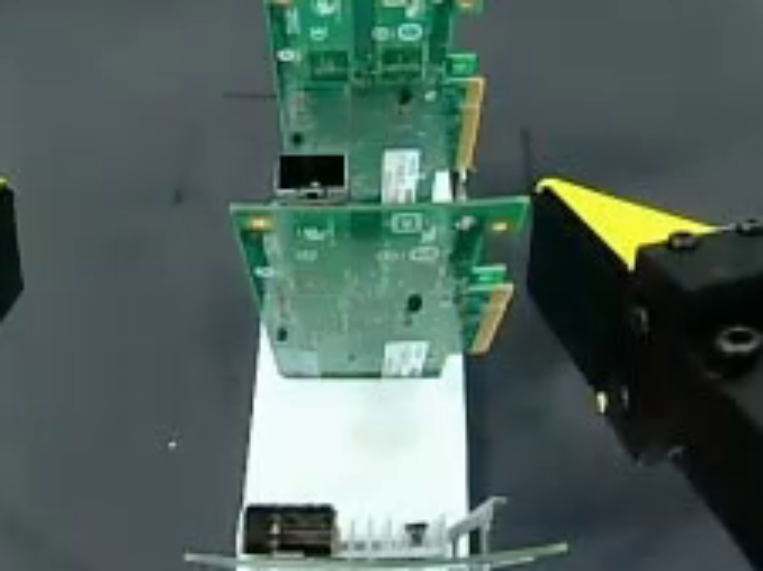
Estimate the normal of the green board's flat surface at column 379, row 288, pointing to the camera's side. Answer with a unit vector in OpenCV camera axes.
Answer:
(0.02, 0.90, -0.43)
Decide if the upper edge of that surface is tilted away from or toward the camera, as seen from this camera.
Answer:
toward
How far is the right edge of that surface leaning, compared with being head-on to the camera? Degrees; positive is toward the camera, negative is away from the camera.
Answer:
-3
